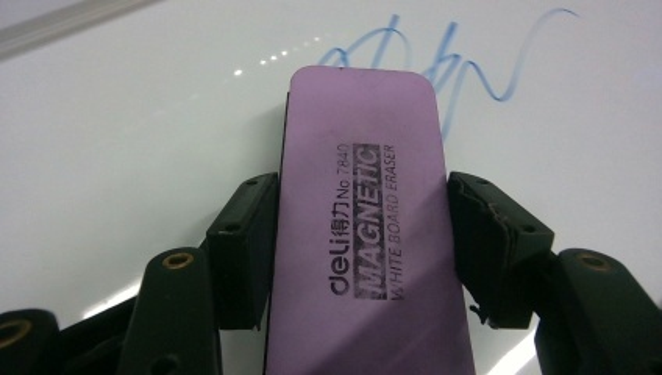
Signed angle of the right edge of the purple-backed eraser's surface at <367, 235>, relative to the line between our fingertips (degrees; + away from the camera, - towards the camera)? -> 4
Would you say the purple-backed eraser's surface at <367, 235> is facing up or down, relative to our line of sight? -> up
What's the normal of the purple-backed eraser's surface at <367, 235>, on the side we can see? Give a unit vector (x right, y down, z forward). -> [0.06, -0.40, -0.91]
